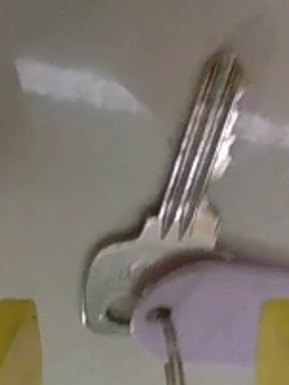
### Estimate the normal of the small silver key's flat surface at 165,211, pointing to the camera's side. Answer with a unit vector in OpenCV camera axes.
[0.17, 0.62, -0.77]

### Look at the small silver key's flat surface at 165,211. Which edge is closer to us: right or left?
left

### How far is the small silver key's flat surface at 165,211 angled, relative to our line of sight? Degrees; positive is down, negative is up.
40

